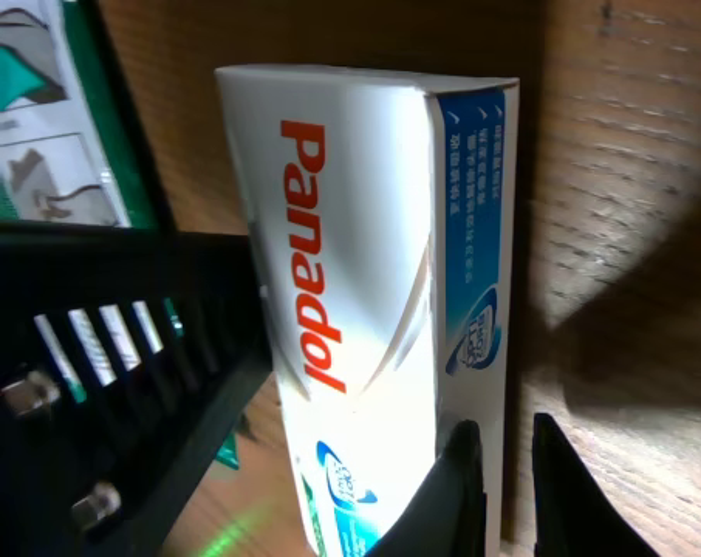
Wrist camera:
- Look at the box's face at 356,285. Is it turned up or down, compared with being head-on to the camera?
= down
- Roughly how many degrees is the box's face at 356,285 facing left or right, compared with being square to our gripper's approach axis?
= left by 34°
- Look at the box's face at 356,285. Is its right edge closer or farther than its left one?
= closer
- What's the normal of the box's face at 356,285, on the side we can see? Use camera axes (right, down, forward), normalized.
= x=-0.75, y=0.33, z=-0.58
